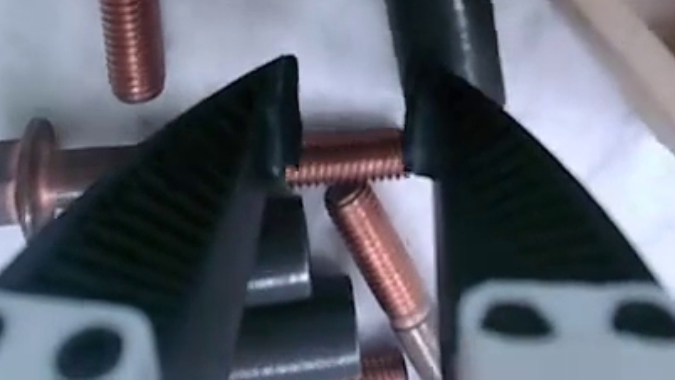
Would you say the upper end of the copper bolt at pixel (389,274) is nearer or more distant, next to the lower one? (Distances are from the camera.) nearer
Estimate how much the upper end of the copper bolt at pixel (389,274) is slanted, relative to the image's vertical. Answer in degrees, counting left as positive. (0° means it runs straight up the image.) 26
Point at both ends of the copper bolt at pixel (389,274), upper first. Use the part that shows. (344,180) and (440,378)
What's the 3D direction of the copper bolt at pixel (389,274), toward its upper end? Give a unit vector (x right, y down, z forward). [-0.40, -0.79, -0.45]
